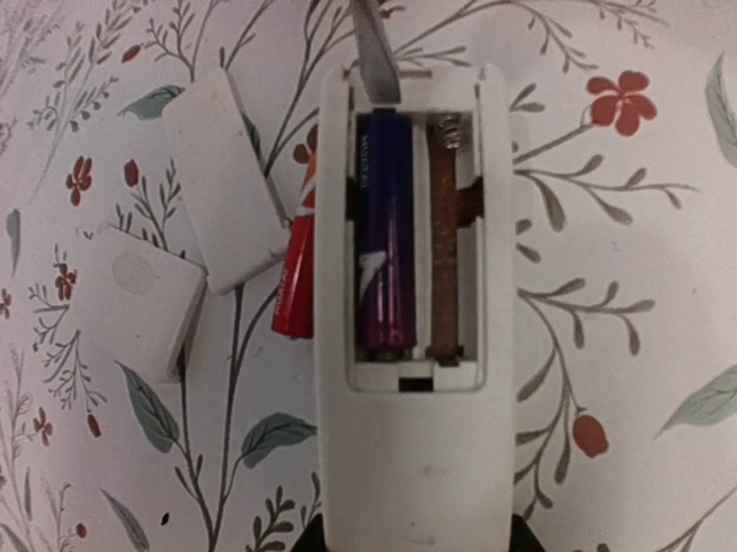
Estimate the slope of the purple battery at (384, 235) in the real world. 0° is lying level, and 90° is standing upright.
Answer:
0°
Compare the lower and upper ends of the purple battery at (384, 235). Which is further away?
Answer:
upper
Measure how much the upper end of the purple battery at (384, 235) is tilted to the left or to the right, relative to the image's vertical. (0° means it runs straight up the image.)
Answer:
left by 1°
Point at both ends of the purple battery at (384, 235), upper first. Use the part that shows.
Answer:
(384, 112) and (386, 358)
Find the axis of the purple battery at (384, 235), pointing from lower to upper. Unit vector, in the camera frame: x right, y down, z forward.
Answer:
x=-0.01, y=-1.00, z=0.09
